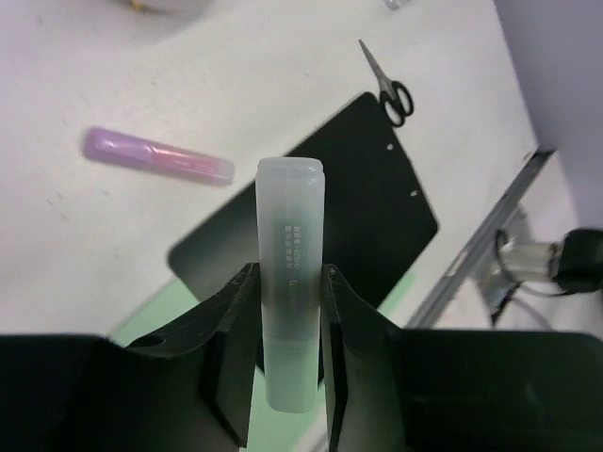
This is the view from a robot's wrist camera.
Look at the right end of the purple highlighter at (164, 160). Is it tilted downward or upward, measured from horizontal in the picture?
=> Down.
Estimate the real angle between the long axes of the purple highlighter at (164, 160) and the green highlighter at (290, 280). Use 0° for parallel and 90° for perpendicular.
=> 70°.
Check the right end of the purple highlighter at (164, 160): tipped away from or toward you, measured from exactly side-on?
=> Away.
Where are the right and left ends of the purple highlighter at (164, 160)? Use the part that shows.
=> (233, 176) and (84, 141)
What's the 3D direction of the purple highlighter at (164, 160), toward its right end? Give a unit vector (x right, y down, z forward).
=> x=0.79, y=0.13, z=0.60
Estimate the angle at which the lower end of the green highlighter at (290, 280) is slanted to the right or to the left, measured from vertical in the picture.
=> 0°.
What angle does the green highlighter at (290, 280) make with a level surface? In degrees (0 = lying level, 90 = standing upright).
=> 21°.
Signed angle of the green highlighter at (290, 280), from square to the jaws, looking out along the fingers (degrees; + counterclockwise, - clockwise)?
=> -2
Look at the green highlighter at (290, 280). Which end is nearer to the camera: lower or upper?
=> Upper.
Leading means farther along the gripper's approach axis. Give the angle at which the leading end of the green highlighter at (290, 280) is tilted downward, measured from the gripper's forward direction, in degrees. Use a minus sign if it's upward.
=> -63
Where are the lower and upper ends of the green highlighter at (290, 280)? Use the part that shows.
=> (289, 413) and (290, 157)
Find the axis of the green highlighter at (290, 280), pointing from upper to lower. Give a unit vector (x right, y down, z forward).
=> x=-0.02, y=0.92, z=0.39
